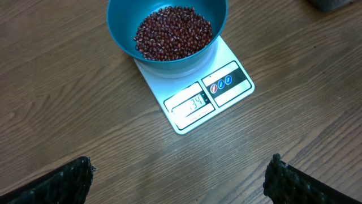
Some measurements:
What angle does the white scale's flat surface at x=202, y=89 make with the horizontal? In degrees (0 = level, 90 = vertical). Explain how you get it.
Normal (right, down, forward): [-0.02, -0.17, -0.99]
Up: [-0.07, -0.26, -0.96]
Result: 6 degrees
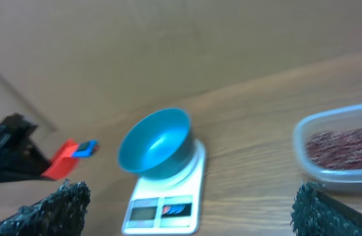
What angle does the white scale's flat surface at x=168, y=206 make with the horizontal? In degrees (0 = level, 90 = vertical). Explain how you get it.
Normal (right, down, forward): [-0.46, -0.63, -0.62]
Up: [-0.45, -0.72, -0.53]
Result: 7 degrees
